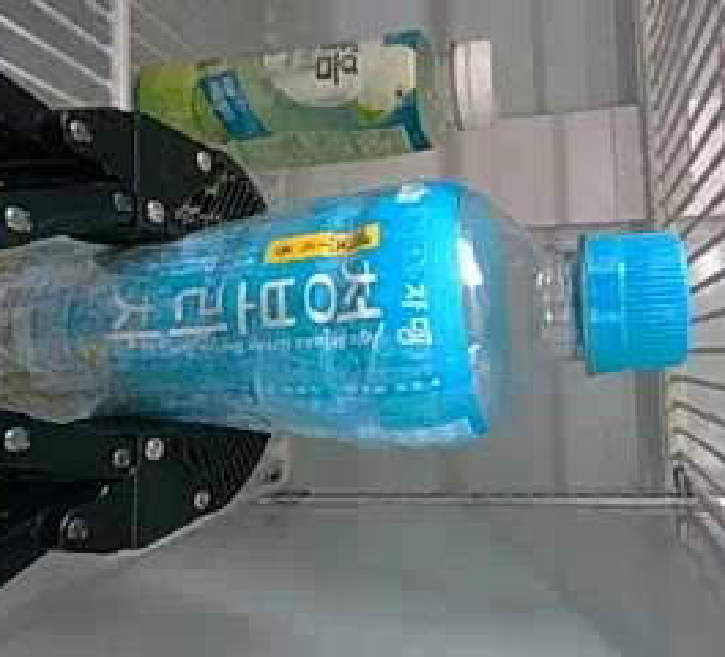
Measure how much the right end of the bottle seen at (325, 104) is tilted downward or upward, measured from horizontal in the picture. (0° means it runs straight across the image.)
up by 5 degrees

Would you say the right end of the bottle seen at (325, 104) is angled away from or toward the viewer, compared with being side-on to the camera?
toward

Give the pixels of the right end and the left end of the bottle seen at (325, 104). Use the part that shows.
(493, 91) and (141, 120)

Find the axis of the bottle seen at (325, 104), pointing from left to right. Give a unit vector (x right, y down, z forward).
(0.96, -0.04, -0.28)

